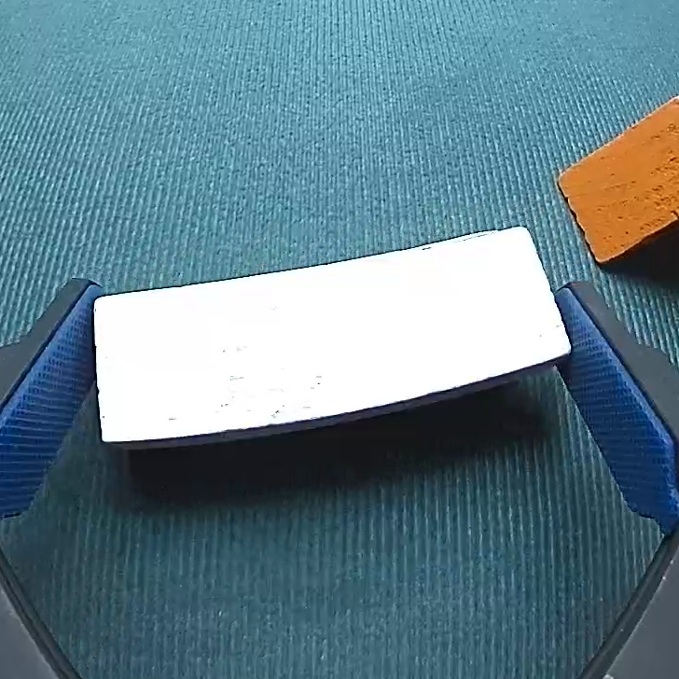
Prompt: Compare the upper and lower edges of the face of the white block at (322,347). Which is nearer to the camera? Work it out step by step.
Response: Normal (right, down, forward): x=0.00, y=-0.33, z=-0.94
Result: Lower.

